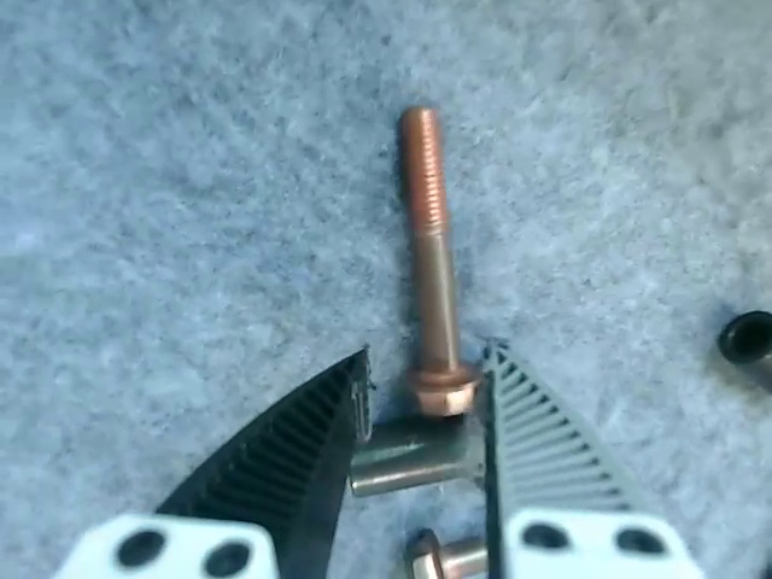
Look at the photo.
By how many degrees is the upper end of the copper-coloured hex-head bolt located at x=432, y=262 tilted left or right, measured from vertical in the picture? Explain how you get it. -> Ends: upper x=420, y=106; lower x=445, y=414
Result: Left by 5 degrees.
